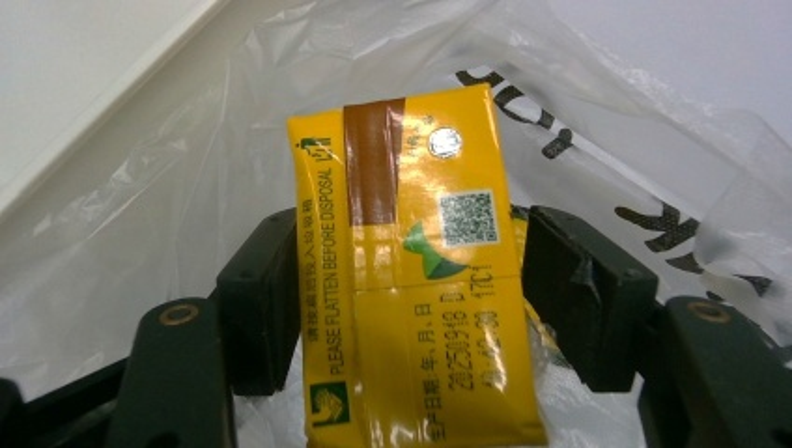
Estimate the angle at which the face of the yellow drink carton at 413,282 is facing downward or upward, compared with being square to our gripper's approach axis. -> up by 30°
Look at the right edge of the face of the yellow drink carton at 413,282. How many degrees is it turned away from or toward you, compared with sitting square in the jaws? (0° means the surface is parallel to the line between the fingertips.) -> toward by 6°
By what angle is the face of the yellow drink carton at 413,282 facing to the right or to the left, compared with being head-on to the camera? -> left by 3°
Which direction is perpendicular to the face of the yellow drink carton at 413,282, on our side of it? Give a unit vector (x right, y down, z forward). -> [-0.09, -0.20, -0.98]
